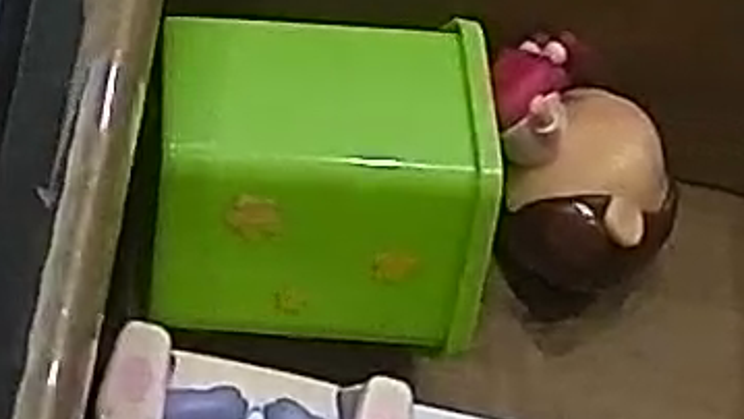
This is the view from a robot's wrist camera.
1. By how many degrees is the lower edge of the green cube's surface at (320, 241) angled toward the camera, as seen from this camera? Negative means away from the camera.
-29
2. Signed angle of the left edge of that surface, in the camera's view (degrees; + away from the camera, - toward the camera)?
-7
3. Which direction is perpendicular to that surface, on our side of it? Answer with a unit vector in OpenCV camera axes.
(0.13, 0.46, -0.88)
